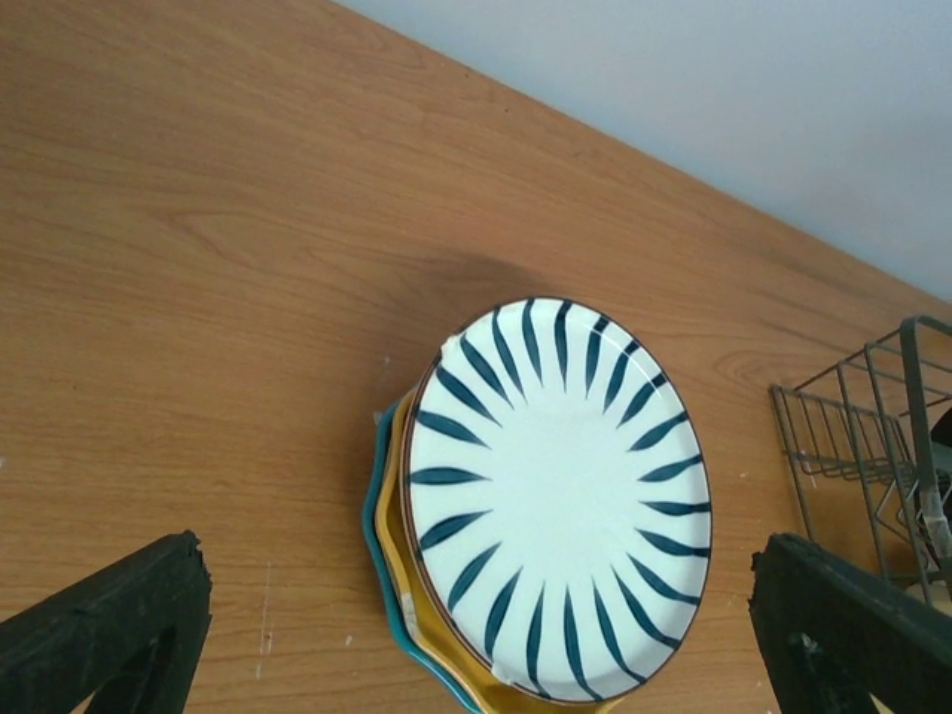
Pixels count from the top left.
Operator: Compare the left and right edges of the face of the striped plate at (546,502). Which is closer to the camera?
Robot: Left.
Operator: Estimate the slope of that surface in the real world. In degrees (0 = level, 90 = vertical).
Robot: 3 deg.
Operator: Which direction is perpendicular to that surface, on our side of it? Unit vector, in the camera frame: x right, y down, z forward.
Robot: (0.53, -0.29, -0.79)
